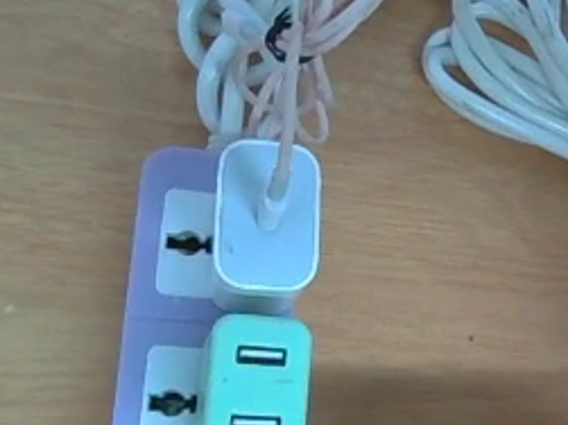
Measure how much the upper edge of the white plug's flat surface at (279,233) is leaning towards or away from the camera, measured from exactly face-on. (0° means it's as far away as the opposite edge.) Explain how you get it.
Normal (right, down, forward): (0.11, -0.28, -0.95)
Result: away by 15°
